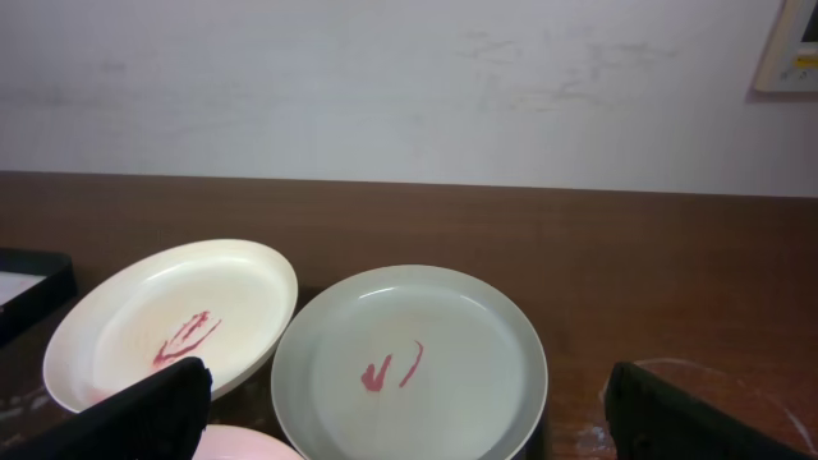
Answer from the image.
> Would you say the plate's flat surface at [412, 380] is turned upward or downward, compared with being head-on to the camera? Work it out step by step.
Normal (right, down, forward): (-0.05, -0.81, -0.58)
Result: up
